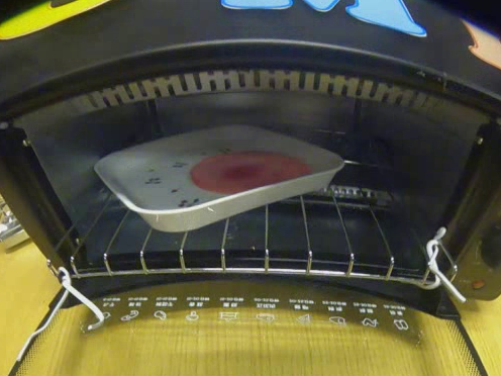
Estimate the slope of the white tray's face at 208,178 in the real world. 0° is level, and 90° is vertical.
2°
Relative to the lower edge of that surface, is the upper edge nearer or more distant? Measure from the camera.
more distant
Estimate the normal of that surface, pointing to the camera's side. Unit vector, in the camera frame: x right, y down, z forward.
[0.02, -0.87, -0.48]
